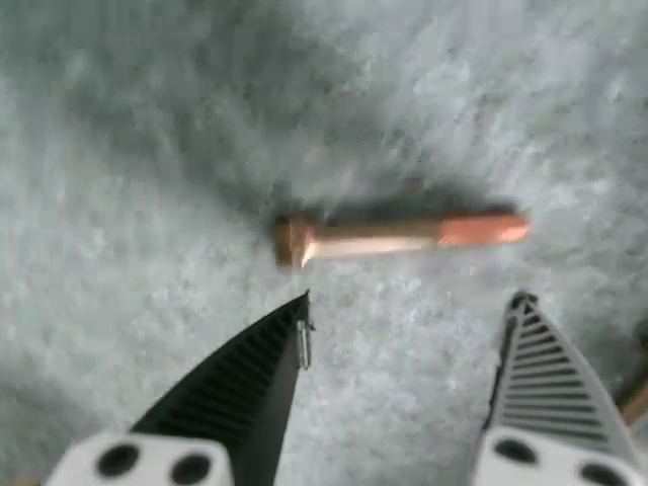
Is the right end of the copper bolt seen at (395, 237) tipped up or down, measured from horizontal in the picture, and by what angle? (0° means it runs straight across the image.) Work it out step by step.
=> Ends: right (528, 227); left (275, 246)
Result: up by 4°
